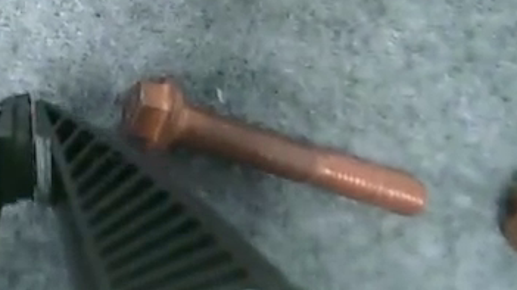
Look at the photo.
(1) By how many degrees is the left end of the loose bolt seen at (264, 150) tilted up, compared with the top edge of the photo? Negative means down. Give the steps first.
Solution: Ends: left (123, 108); right (426, 200)
Result: 17
